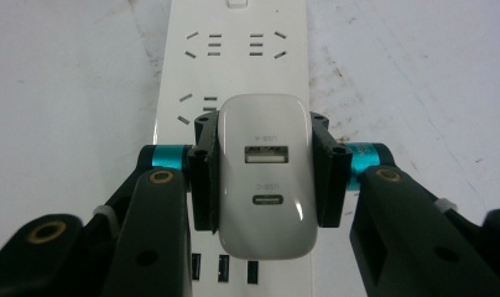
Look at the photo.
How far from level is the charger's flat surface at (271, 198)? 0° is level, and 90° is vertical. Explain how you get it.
Normal (right, down, forward): x=0.00, y=-0.15, z=-0.99
Up: x=-0.01, y=-0.26, z=-0.97
Result: 7°
